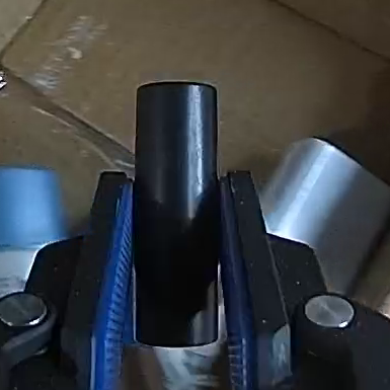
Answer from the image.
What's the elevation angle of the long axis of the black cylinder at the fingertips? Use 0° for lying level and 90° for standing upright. 12°
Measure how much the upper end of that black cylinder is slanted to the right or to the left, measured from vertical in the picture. to the left by 2°
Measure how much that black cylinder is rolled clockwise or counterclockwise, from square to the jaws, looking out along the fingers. counterclockwise by 2°
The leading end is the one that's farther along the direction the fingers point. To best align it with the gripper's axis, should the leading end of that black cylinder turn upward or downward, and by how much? turn it downward by 60°
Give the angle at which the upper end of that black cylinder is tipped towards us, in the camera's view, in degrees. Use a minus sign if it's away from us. 2
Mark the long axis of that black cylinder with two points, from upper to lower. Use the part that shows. (173, 82) and (182, 346)
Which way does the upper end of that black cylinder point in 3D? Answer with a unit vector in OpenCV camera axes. x=-0.04, y=-1.00, z=0.00
